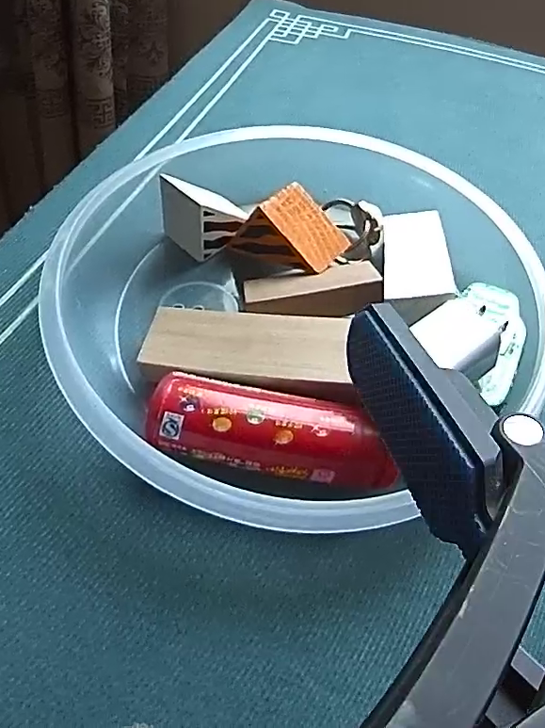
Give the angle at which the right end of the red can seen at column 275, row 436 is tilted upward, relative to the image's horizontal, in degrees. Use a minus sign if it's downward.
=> -13
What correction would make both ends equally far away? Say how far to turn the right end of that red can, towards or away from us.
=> turn it 3 degrees towards us
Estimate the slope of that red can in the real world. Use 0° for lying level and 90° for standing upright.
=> 2 degrees
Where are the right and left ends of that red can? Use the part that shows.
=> column 401, row 461 and column 149, row 402
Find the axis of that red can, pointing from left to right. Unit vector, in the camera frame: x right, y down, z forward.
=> (0.97, 0.25, 0.01)
